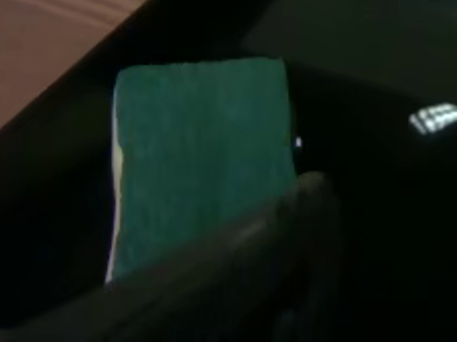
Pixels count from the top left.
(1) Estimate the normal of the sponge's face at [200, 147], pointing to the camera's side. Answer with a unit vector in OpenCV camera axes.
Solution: (0.04, -0.58, -0.82)
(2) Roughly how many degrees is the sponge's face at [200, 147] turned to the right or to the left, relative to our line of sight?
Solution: To the right by 1 deg.
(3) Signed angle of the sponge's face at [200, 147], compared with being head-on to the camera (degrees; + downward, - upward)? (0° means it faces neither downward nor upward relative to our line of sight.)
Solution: -37
